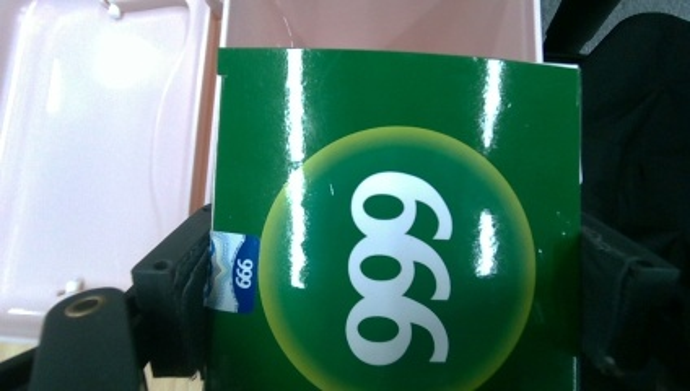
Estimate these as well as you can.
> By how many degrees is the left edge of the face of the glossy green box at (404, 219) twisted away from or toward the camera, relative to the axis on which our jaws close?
0°.
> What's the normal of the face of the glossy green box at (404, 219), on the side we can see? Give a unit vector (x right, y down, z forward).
[0.00, -0.03, -1.00]
